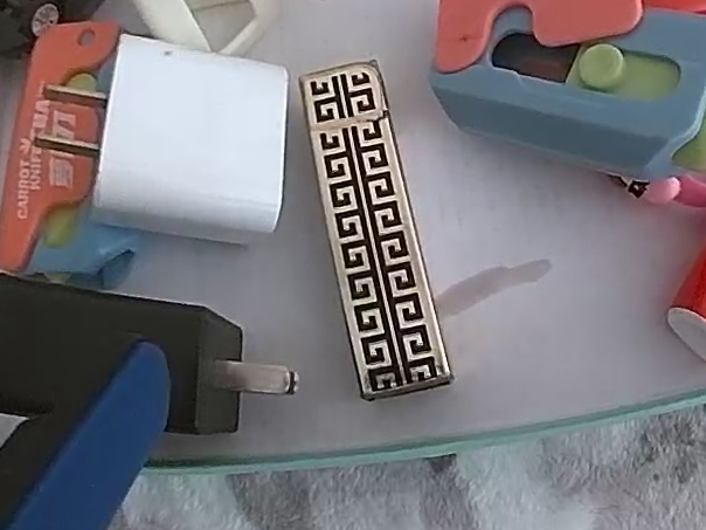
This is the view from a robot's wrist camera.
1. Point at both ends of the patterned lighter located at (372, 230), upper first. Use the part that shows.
(343, 65) and (404, 394)
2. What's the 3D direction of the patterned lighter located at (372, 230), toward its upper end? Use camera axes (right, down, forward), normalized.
(-0.17, -0.96, 0.22)
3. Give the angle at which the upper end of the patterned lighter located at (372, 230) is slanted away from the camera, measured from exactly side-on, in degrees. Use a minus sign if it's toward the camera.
16
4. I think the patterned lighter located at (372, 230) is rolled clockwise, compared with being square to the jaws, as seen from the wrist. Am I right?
No
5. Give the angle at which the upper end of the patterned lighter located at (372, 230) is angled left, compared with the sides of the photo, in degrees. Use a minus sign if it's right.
10
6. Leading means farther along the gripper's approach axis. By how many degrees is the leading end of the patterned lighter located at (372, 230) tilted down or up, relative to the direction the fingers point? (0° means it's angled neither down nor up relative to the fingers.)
53° up
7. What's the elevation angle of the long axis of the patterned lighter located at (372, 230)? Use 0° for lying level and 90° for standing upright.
2°
